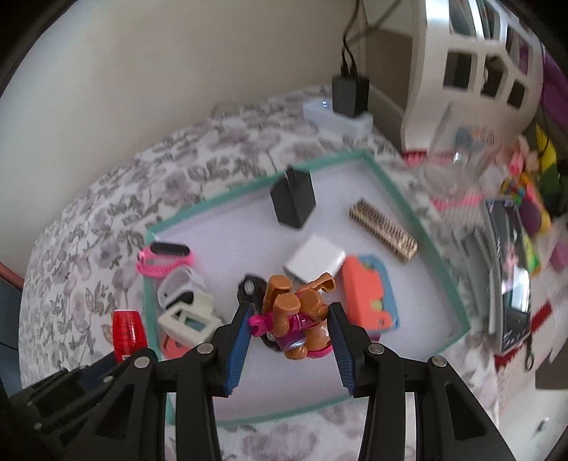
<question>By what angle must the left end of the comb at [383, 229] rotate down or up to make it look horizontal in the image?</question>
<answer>Turn it down by 39°</answer>
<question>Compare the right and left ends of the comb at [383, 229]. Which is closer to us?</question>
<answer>Right</answer>
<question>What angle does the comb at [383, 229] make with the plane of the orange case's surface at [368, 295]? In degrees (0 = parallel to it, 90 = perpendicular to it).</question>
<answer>4°</answer>
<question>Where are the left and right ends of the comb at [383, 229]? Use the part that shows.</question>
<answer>[352, 205] and [414, 255]</answer>
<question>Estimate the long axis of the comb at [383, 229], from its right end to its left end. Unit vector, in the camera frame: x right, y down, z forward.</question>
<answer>[-0.63, -0.59, 0.51]</answer>
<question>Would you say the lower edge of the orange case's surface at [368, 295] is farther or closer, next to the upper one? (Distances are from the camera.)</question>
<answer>Closer</answer>
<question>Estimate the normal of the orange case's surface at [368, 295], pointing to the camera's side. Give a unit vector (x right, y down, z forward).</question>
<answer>[-0.06, -0.68, -0.73]</answer>
